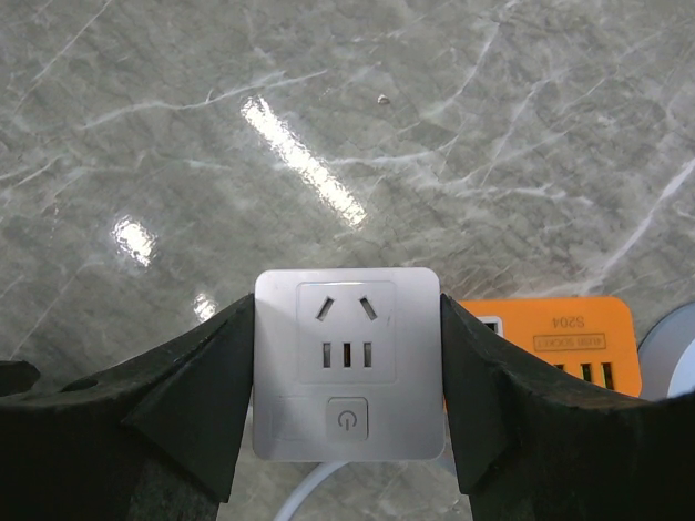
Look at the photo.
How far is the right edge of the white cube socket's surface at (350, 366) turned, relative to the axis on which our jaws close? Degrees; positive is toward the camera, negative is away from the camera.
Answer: -1
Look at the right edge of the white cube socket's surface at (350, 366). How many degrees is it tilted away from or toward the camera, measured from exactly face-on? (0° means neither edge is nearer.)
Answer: 1 degree toward
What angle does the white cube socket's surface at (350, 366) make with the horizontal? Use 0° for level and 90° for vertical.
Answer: 6 degrees
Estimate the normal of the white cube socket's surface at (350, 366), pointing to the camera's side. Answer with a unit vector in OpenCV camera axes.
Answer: x=-0.03, y=-0.09, z=-1.00
